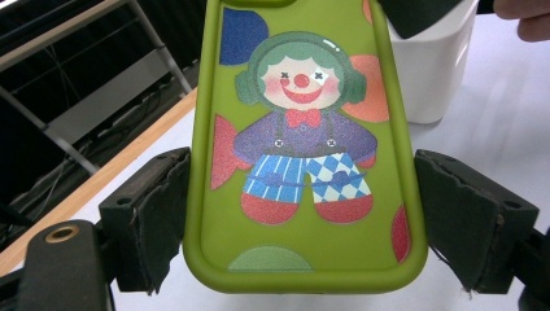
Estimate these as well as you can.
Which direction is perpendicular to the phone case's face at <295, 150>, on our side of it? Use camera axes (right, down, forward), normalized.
x=0.02, y=-0.33, z=-0.94

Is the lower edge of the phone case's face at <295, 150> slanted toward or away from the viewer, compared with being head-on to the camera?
toward

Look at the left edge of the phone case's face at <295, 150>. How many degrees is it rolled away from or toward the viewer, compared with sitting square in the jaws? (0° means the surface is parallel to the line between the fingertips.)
1 deg toward

